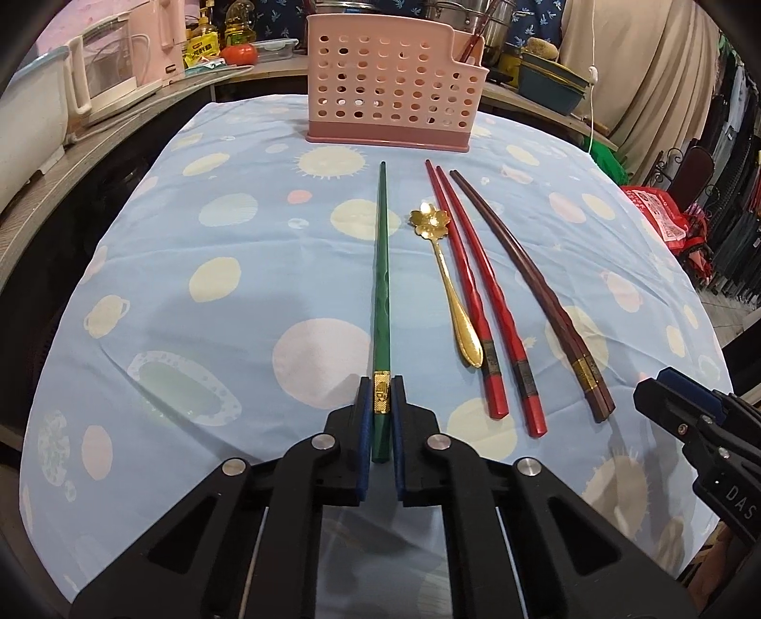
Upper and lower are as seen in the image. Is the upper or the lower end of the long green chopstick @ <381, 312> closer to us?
the lower end
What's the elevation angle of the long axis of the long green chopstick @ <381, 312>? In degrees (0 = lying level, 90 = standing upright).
1°
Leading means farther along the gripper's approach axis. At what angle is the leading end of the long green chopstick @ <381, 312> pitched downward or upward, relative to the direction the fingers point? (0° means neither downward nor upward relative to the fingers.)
upward by 38°
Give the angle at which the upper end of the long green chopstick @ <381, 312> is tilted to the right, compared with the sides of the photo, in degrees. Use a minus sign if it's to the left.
0
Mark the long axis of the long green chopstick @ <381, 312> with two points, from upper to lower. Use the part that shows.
<382, 161> and <381, 462>
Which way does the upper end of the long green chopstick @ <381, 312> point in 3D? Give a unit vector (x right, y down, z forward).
x=0.01, y=-0.80, z=0.60
